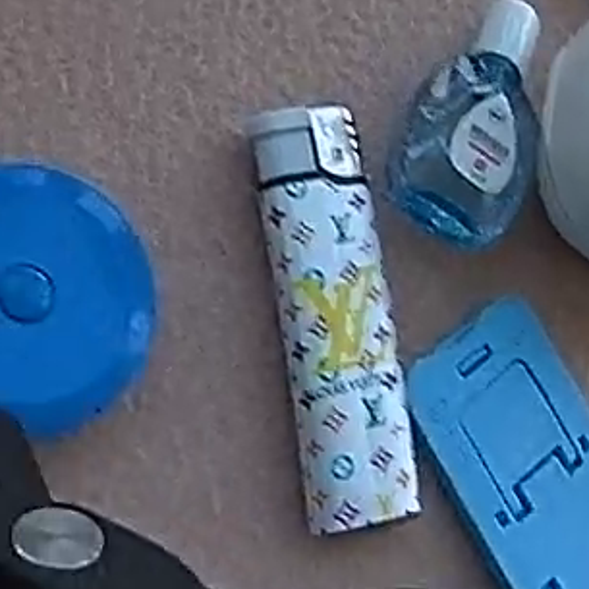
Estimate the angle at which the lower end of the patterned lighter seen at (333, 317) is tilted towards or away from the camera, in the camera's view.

towards the camera by 7 deg

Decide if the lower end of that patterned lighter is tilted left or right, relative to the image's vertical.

right

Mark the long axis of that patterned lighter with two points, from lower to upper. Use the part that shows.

(362, 531) and (291, 105)

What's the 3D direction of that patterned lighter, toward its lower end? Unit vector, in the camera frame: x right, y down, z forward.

(0.19, 0.97, -0.15)

